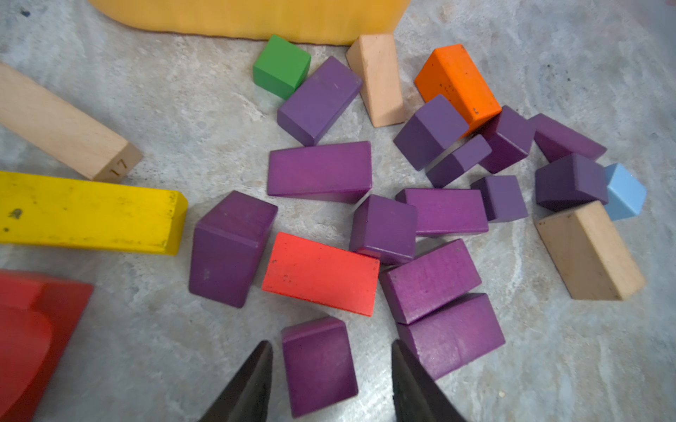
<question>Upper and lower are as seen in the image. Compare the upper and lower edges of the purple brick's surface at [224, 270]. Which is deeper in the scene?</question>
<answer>The lower edge.</answer>
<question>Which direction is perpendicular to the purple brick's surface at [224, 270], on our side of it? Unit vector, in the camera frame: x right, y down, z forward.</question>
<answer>(0.00, 0.42, -0.91)</answer>
